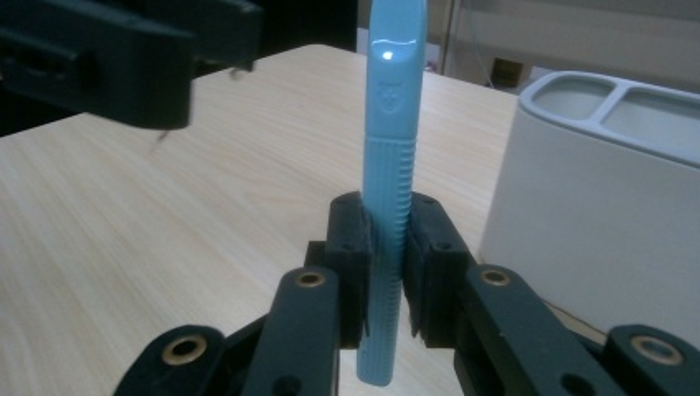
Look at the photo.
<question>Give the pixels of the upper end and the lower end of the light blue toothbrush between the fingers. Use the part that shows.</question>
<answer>(396, 0) and (380, 385)</answer>
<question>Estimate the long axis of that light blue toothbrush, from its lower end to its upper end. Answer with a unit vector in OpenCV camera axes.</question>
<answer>x=-0.01, y=-0.91, z=-0.41</answer>
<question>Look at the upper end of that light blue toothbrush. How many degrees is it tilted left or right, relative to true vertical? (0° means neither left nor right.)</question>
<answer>left by 2 degrees</answer>
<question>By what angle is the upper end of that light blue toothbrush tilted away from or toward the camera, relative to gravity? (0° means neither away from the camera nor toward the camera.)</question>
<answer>away by 15 degrees</answer>
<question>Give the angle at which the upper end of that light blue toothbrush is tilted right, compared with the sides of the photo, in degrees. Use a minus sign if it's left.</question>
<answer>2</answer>
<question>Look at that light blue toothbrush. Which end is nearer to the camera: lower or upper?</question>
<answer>upper</answer>
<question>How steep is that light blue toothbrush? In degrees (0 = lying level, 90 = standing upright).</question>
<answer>75 degrees</answer>
